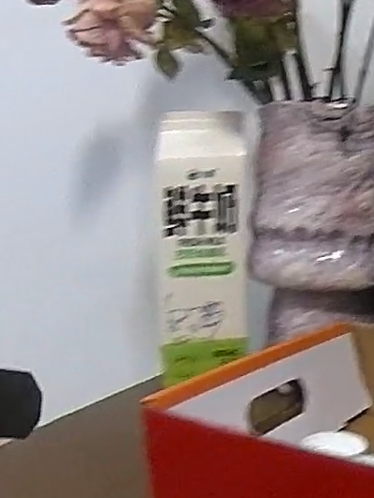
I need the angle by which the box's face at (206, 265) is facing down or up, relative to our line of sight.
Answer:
down by 7°
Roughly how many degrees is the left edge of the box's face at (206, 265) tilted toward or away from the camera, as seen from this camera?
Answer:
0°
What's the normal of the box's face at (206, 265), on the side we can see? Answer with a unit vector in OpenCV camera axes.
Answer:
(-0.02, 0.10, -0.99)
